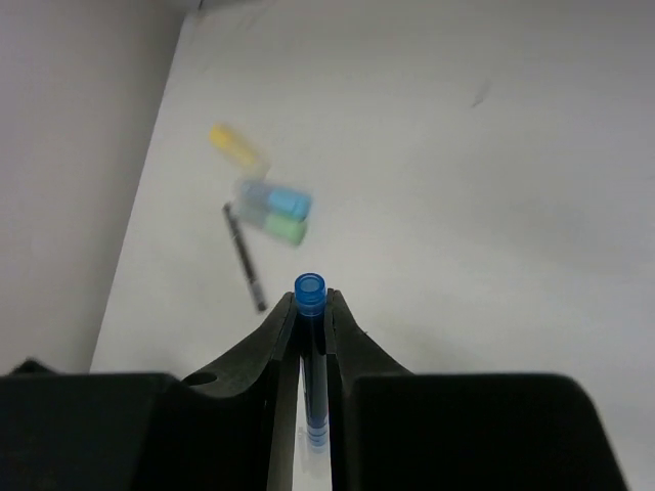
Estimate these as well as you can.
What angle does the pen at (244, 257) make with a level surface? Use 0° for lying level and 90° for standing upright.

0°

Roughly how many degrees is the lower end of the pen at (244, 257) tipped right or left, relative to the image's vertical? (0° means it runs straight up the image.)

right by 19°

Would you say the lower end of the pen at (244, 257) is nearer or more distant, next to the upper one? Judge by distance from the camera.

nearer

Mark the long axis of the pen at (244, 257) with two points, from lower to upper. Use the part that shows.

(263, 311) and (225, 203)

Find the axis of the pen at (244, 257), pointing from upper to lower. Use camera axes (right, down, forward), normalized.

(0.38, 0.79, -0.48)

